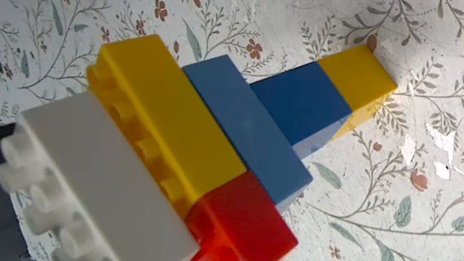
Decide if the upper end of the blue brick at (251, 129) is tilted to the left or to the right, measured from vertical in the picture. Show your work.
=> Ends: upper (202, 56); lower (297, 199)
Result: Left.
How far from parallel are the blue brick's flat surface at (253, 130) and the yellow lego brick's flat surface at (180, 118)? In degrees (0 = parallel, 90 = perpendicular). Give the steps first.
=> Normal (right, down, forward): x=0.34, y=-0.45, z=-0.82
Other normal: x=0.33, y=-0.44, z=-0.83
Result: 1 deg.
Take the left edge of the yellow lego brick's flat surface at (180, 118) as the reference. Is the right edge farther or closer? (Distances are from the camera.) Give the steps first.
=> Normal (right, down, forward): x=0.33, y=-0.44, z=-0.83
Result: Farther.
